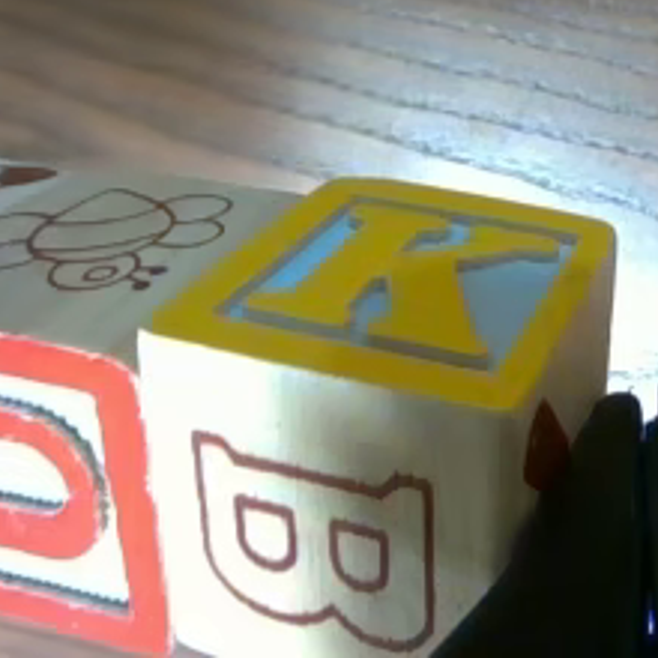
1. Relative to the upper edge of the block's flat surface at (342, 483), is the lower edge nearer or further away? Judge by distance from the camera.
Further away.
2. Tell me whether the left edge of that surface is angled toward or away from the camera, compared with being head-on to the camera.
Away.
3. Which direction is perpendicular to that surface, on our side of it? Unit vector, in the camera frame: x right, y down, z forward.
(-0.47, 0.41, -0.78)
